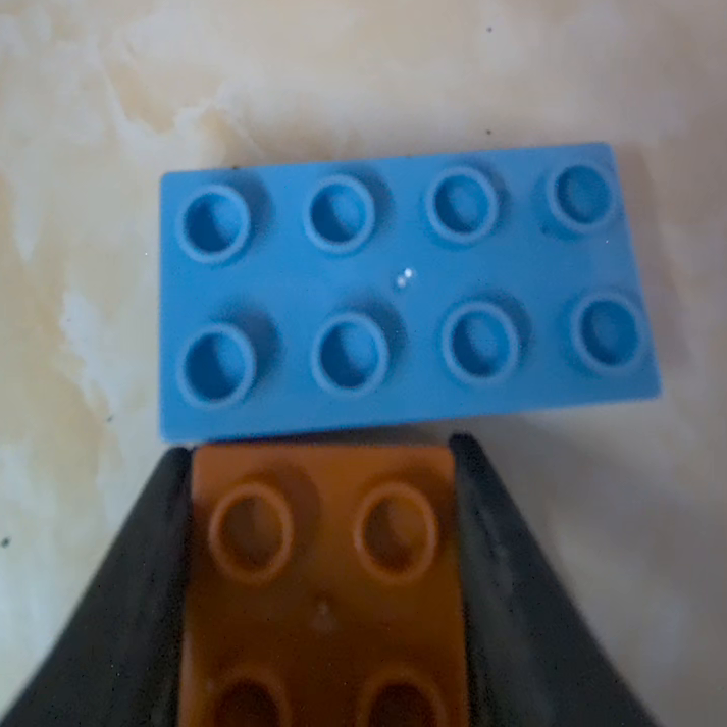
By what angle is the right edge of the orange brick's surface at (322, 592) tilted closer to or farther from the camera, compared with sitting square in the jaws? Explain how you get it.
Normal (right, down, forward): [0.07, -0.06, -1.00]
Line between the fingertips: [1.00, 0.00, 0.05]
Result: 2° farther from the camera.
